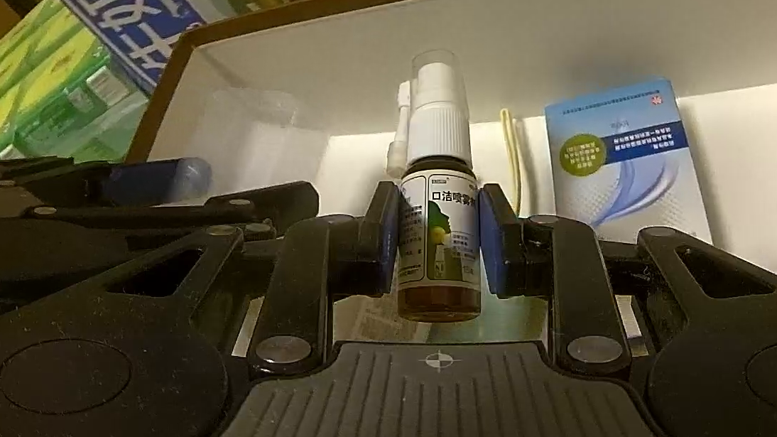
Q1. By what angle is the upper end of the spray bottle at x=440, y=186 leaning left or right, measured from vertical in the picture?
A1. left by 1 deg

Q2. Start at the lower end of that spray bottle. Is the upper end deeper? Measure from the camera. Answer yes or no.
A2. yes

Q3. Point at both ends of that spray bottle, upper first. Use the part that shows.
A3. x=437, y=51 and x=443, y=321

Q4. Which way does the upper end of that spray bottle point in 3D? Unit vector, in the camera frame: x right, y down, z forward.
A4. x=0.03, y=-0.90, z=0.43

